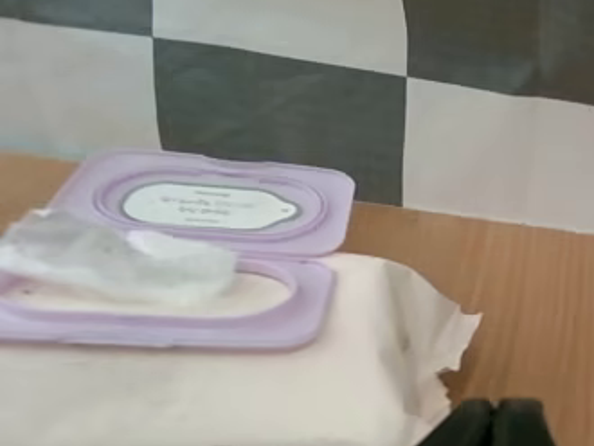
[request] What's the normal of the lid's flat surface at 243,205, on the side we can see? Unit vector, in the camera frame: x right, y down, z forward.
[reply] x=-0.03, y=-0.83, z=-0.55
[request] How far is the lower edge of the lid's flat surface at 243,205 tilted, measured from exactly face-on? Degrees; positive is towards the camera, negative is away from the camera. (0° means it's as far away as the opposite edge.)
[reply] 58
